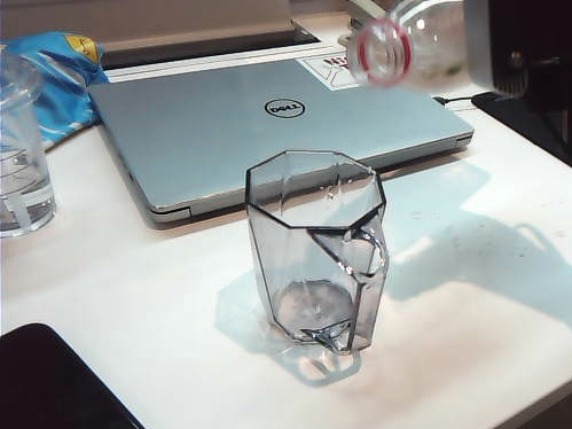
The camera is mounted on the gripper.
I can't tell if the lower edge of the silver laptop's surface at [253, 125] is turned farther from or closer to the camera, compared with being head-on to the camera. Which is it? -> closer
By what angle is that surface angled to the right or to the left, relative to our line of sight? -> 4 degrees left
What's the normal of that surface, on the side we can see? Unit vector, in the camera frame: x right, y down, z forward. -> x=-0.01, y=-0.79, z=-0.61
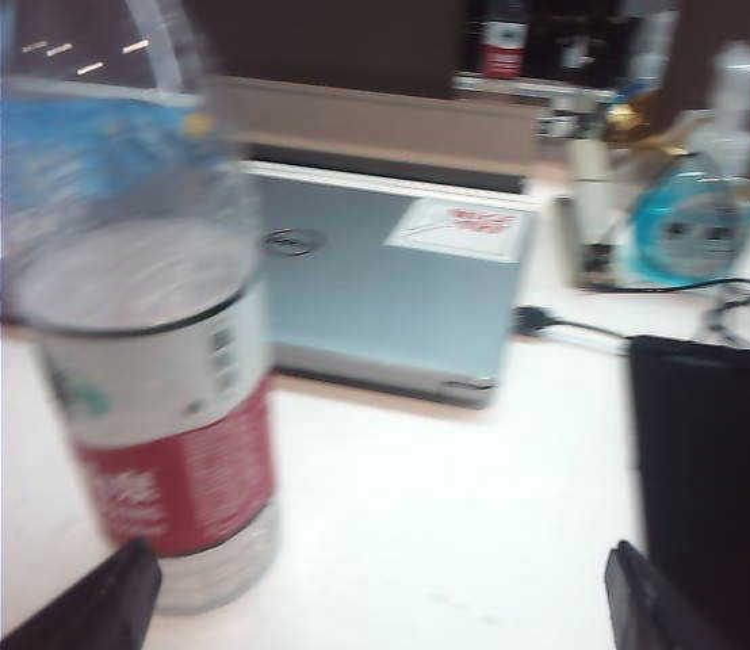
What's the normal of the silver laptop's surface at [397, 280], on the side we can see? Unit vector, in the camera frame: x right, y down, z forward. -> x=-0.01, y=-0.83, z=-0.56
